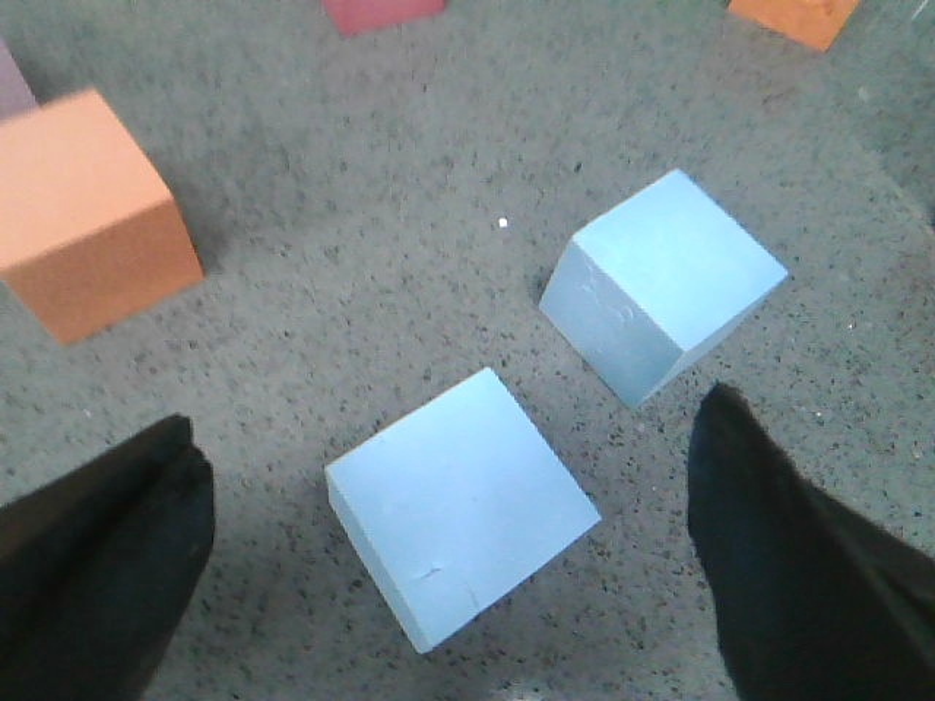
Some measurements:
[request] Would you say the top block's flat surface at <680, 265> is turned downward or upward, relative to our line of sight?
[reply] Upward.
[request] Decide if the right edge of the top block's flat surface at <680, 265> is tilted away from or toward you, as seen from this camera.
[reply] Away from me.
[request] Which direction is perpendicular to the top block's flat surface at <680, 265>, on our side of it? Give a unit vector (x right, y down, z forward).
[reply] [0.12, -0.44, -0.89]
